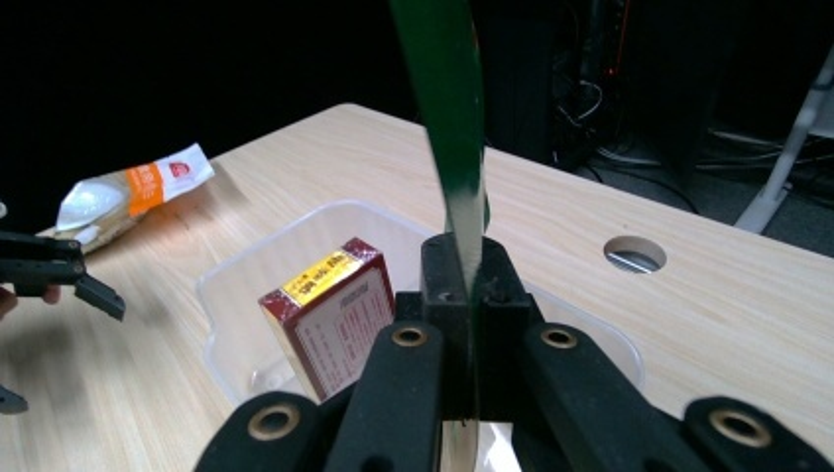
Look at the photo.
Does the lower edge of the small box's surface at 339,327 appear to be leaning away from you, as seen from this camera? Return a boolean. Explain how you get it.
Normal (right, down, forward): (0.67, 0.36, -0.64)
Result: true
